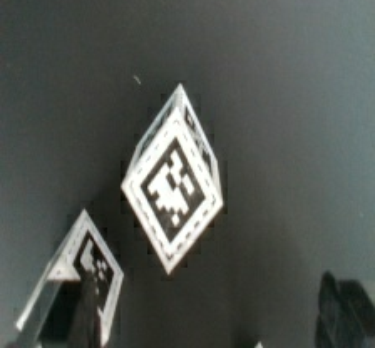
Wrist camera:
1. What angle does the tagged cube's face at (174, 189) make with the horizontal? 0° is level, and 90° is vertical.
1 deg
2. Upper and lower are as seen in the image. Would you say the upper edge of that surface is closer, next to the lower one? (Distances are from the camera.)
yes
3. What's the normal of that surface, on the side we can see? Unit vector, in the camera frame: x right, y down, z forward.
(-0.01, 0.34, -0.94)
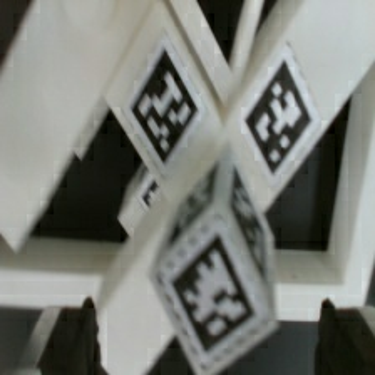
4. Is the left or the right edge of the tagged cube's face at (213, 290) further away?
the left edge
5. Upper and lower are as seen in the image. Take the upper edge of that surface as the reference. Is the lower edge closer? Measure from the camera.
no
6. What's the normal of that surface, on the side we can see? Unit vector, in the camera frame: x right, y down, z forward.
(-0.21, 0.40, -0.89)
